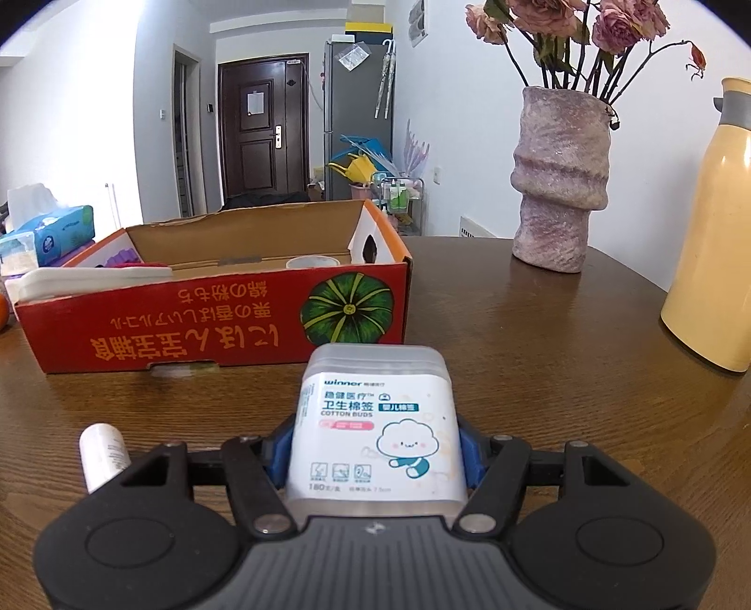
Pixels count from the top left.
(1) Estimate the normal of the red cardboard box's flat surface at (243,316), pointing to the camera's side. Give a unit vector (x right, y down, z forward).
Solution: (0.14, 0.50, -0.85)
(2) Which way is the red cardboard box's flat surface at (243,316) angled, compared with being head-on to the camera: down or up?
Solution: Down.
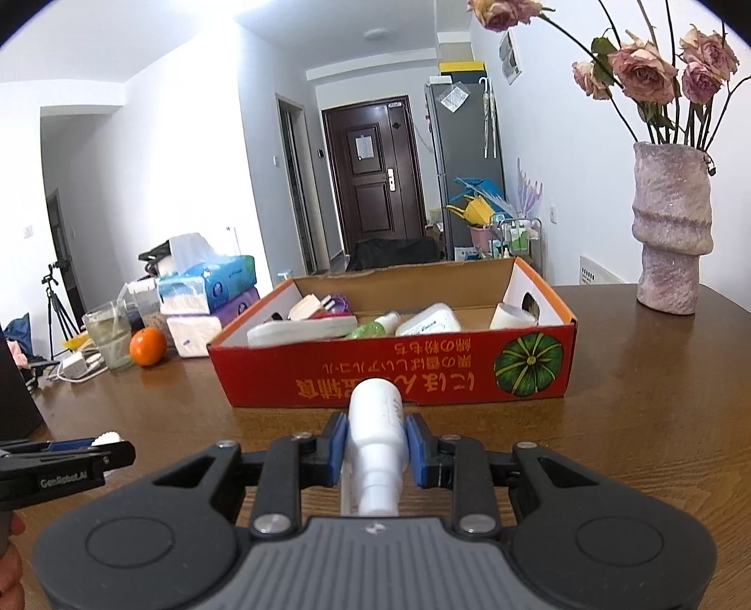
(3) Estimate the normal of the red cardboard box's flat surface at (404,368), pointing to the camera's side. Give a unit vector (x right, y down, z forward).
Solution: (-0.15, 0.40, -0.90)
